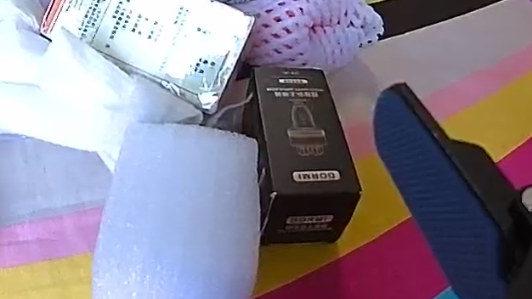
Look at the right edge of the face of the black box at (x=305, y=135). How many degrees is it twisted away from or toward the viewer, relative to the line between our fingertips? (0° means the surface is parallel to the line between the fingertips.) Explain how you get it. Normal (right, down, forward): [0.20, -0.67, -0.72]
Line between the fingertips: [0.98, -0.04, 0.21]
Result: 4 degrees away
